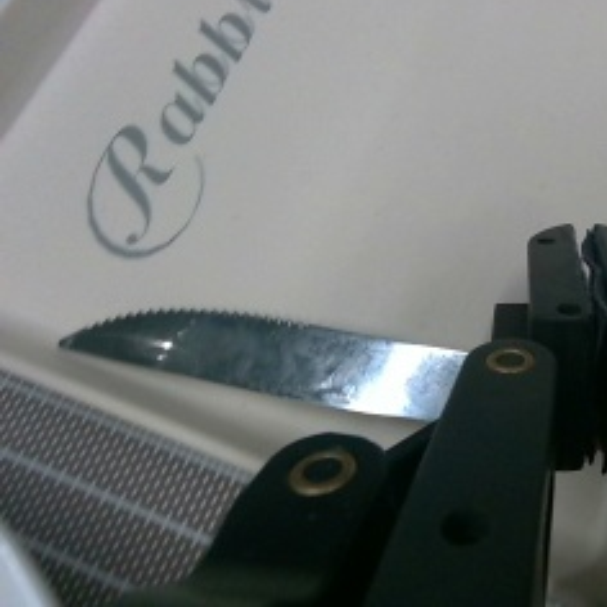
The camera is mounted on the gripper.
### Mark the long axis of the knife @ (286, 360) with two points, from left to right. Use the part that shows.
(67, 320) and (457, 391)

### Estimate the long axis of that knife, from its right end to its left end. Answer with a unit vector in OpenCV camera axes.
[-0.83, -0.15, 0.53]

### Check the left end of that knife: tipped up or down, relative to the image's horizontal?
Up

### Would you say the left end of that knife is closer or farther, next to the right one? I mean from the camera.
Farther

